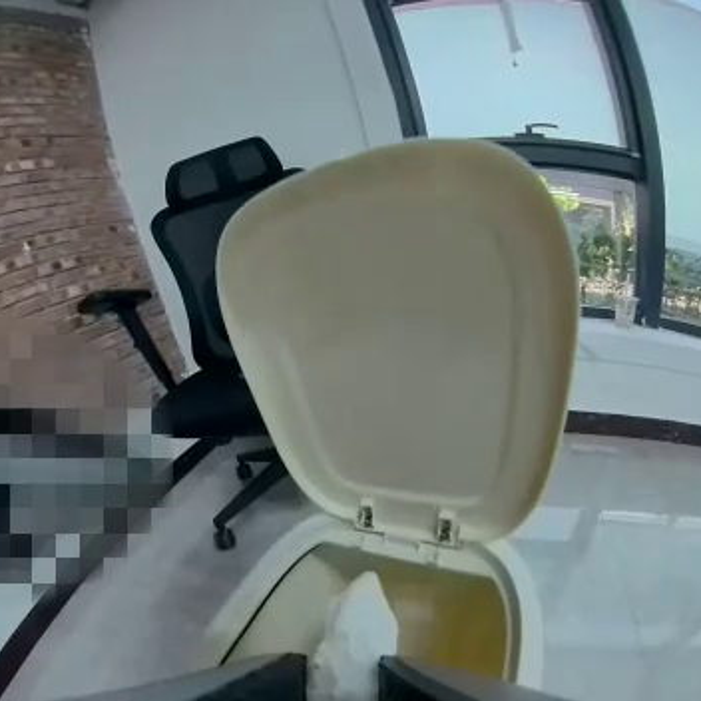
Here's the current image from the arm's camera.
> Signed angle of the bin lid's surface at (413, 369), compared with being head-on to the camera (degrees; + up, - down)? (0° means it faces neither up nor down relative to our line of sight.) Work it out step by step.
Normal (right, down, forward): x=-0.39, y=0.27, z=-0.88
Result: -19
